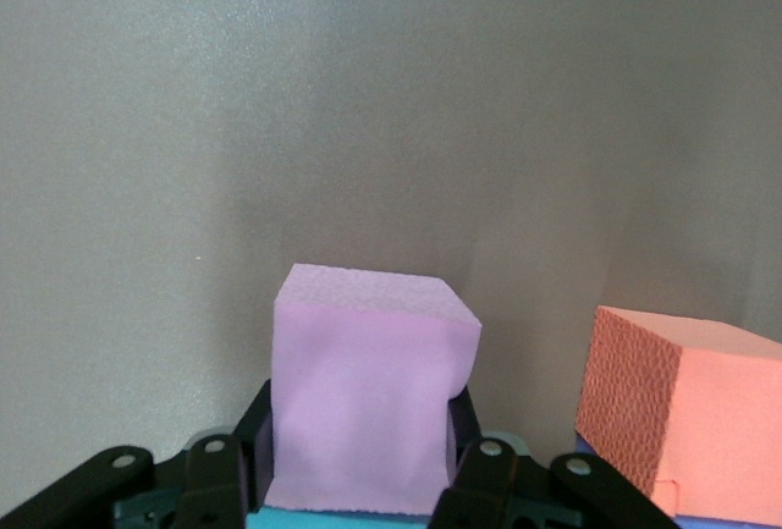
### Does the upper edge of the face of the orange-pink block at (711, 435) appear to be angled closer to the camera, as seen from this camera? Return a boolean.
True

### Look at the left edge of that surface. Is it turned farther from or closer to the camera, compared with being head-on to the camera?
Closer.

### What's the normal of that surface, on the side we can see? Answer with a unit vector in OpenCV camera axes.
x=0.09, y=0.14, z=-0.99

